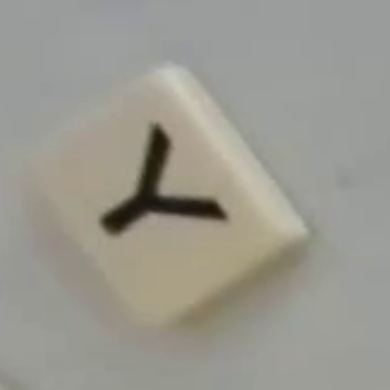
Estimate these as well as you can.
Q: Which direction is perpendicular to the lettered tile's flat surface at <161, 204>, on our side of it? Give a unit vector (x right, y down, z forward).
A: x=-0.55, y=0.11, z=-0.83
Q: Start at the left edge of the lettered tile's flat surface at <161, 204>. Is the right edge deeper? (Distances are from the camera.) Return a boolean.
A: False
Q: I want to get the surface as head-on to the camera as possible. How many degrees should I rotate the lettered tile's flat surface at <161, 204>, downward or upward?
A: Turn it 8 degrees up
